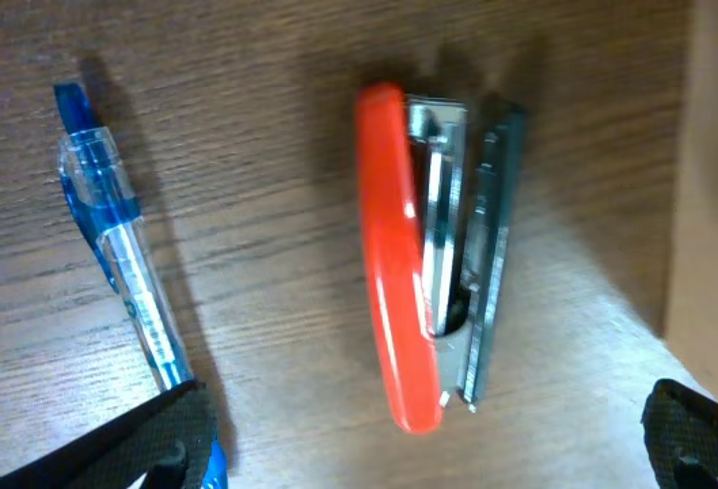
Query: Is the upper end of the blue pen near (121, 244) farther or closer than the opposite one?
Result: closer
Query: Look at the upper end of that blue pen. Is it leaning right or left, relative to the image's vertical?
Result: left
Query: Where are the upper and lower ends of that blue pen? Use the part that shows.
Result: (54, 85) and (179, 384)
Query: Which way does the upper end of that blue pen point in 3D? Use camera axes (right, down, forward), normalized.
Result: x=-0.14, y=-0.90, z=-0.41
